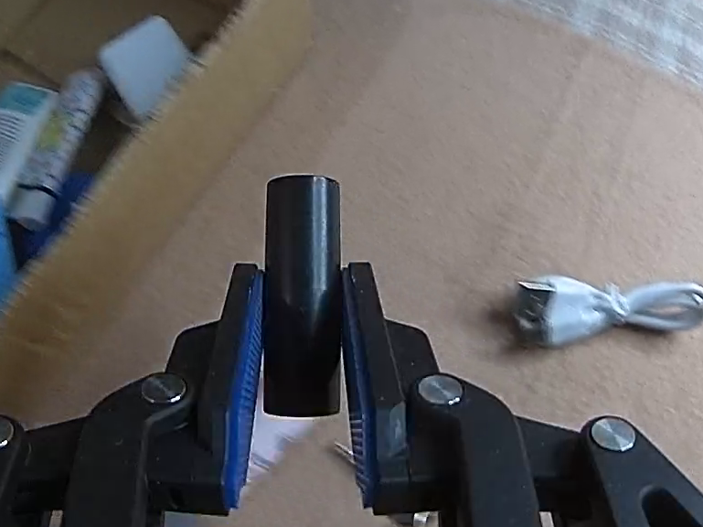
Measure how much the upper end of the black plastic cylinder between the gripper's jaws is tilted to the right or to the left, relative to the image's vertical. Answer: 2 degrees to the right
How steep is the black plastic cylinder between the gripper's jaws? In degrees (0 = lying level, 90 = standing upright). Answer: 16 degrees
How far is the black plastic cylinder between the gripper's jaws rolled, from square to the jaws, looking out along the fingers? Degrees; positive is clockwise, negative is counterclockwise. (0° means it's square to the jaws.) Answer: 2
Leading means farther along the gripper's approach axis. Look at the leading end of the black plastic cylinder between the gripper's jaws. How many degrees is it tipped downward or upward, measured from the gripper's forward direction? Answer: 60 degrees upward
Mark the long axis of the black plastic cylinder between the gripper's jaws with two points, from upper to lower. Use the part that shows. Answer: (308, 175) and (299, 417)
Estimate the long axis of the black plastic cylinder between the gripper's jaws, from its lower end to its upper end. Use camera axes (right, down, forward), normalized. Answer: [0.02, -1.00, 0.05]
